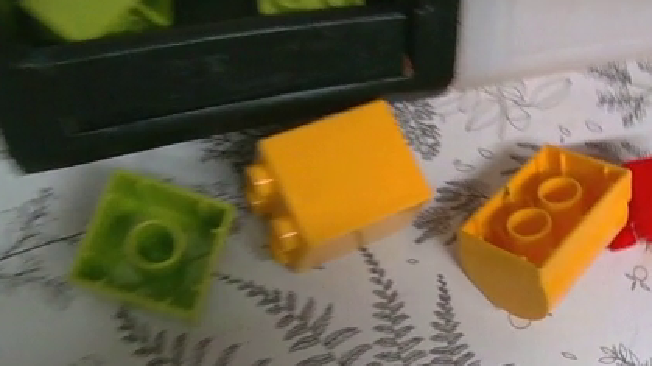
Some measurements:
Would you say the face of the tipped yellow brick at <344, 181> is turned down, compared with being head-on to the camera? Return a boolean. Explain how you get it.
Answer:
Normal (right, down, forward): (0.16, -0.35, -0.92)
Result: false
